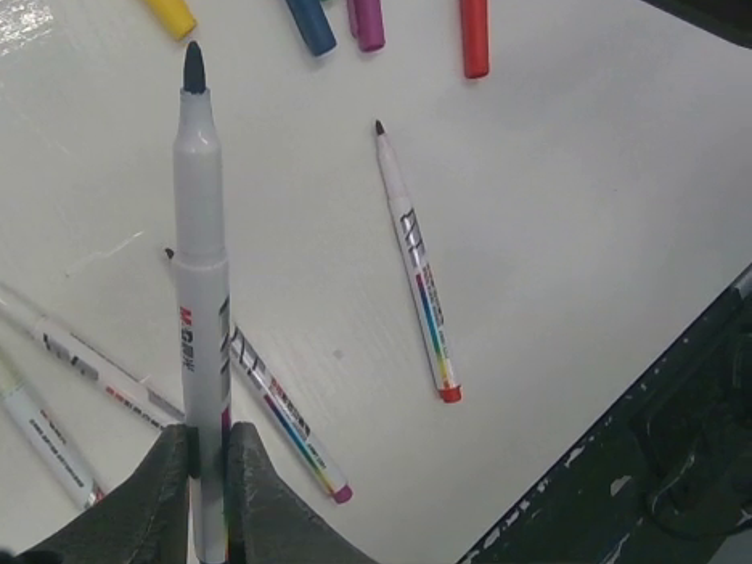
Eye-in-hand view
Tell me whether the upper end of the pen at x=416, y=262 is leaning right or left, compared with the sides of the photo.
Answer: Left
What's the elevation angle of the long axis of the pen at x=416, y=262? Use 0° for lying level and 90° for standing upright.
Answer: 1 degree
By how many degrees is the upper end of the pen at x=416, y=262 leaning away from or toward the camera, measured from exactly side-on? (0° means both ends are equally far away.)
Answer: Toward the camera by 5 degrees
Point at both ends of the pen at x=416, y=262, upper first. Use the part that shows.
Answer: x=377, y=120 and x=453, y=402
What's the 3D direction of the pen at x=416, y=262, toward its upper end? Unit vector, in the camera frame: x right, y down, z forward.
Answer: [-0.27, -0.96, -0.10]
